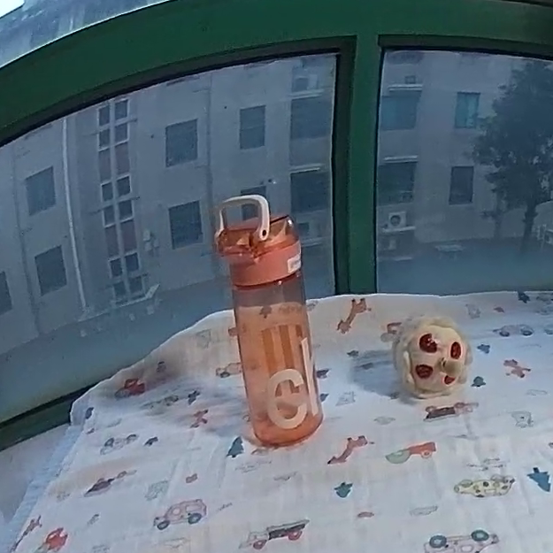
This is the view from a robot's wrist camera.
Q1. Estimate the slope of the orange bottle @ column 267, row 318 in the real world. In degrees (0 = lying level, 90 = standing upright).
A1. 89 degrees

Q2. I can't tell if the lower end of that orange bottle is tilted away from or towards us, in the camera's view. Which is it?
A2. Away

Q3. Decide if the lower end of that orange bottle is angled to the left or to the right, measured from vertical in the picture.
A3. Right

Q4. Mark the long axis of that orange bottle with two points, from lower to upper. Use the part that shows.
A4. column 292, row 443 and column 254, row 191

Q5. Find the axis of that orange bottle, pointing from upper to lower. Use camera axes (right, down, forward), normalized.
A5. [0.17, 0.96, 0.22]

